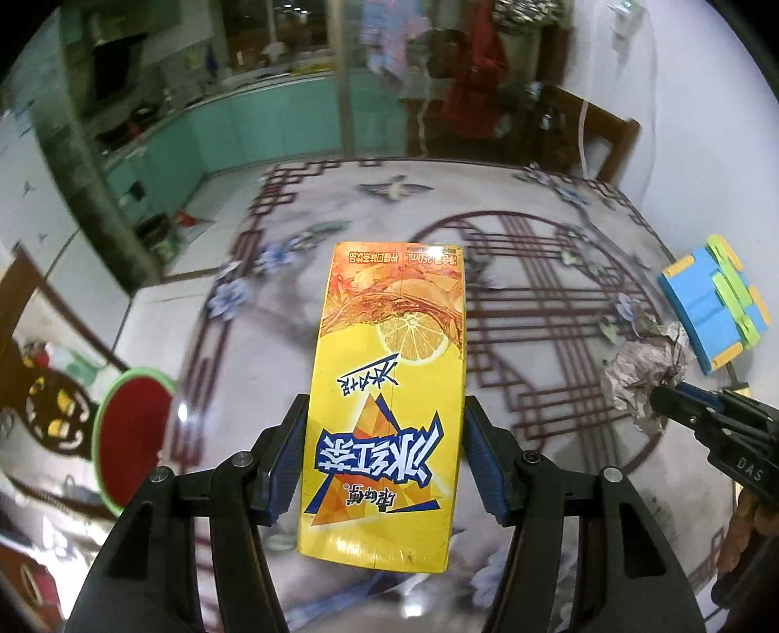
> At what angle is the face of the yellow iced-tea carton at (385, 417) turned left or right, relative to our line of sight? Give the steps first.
Normal (right, down, forward): [-0.09, -0.40, -0.91]
Result: left by 6 degrees
